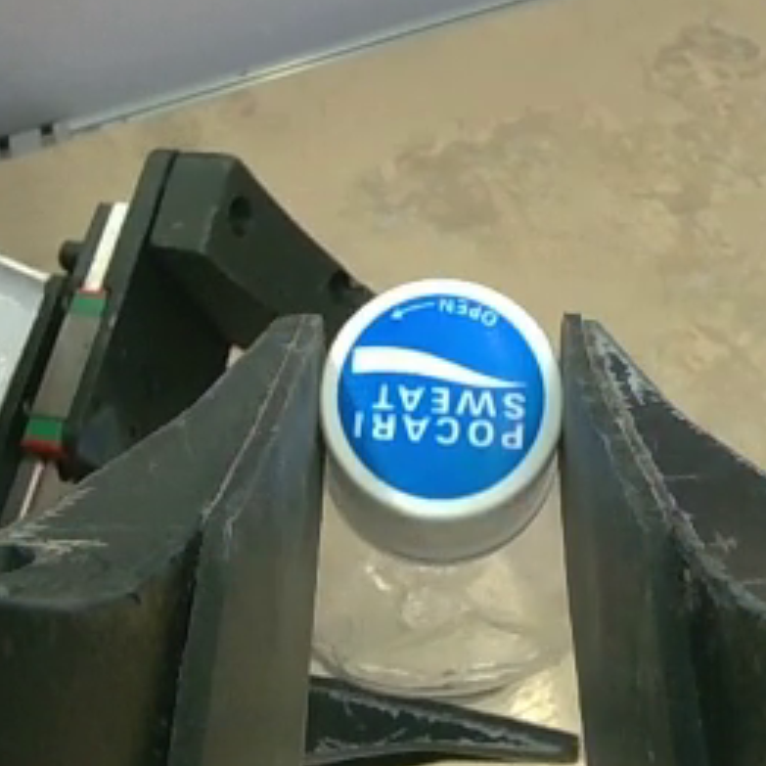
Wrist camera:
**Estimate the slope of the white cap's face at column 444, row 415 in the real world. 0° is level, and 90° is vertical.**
18°.

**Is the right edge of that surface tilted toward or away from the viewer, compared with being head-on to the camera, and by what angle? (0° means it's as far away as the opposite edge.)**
2° toward.

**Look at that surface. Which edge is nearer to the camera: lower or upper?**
Lower.

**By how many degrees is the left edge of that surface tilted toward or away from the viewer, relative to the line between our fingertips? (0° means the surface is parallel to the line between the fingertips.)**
1° away.

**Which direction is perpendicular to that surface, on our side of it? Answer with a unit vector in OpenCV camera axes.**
[-0.07, -0.29, -0.95]

